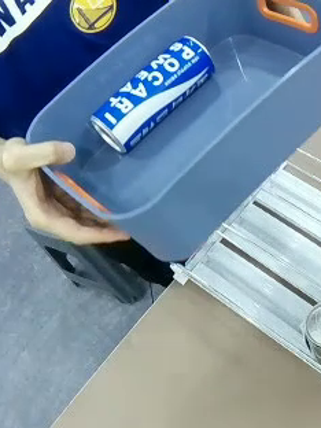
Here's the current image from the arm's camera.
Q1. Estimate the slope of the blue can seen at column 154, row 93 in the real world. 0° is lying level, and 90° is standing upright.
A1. 2°

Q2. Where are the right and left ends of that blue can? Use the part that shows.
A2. column 206, row 49 and column 104, row 139

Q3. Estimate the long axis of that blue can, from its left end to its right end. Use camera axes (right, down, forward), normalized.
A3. x=0.71, y=-0.70, z=0.06

